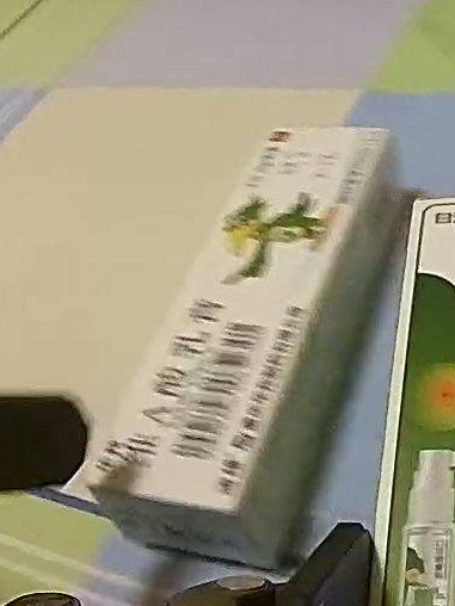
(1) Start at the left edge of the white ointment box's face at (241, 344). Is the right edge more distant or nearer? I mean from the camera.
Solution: nearer
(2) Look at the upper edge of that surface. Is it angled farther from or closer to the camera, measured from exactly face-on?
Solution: farther
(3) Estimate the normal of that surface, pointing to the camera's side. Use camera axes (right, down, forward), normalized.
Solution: [-0.31, -0.67, -0.67]
